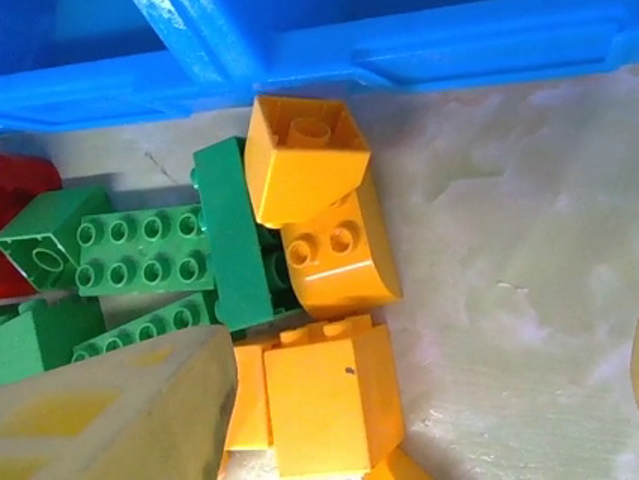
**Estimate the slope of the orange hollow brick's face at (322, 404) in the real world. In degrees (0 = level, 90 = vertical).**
2°

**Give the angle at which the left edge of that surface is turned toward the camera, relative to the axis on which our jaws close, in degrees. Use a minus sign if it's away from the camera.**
-16

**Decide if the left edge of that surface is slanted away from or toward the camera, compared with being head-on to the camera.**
away from the camera

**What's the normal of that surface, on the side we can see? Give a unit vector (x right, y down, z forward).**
[-0.45, 0.00, -0.89]

